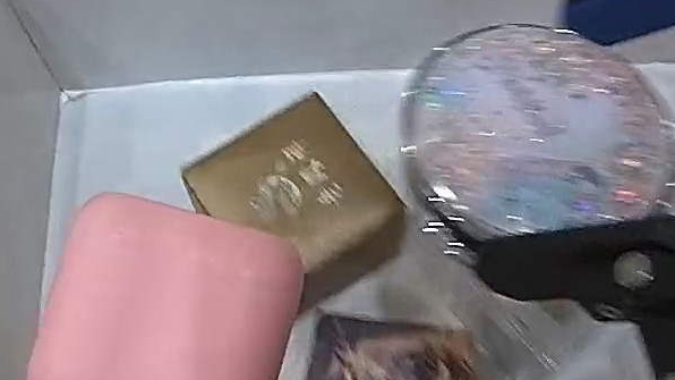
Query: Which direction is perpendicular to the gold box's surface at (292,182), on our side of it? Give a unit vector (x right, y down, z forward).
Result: [-0.02, -0.40, -0.91]
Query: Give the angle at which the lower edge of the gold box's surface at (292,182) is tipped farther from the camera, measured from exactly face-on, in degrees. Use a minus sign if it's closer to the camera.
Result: -24
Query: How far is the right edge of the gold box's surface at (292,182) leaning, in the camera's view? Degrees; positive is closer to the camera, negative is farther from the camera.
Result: 5
